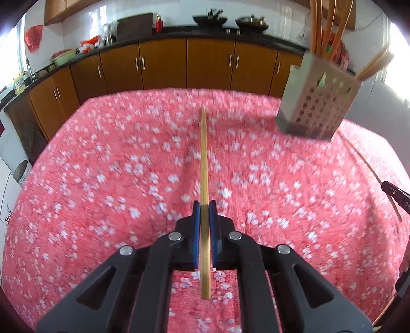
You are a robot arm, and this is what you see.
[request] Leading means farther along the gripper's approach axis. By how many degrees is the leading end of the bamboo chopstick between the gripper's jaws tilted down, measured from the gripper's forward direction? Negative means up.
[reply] -34
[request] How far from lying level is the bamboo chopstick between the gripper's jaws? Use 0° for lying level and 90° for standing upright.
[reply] 0°
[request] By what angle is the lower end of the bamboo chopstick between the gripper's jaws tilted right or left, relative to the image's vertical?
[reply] 1° right
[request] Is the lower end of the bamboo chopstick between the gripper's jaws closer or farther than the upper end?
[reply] Closer
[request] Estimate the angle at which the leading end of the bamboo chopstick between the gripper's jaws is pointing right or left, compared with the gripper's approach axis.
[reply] 0°
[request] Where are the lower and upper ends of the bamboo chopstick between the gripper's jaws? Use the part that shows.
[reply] (205, 299) and (203, 106)
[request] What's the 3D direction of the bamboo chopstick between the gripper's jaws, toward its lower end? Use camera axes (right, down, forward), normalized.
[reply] [0.01, 0.76, -0.65]
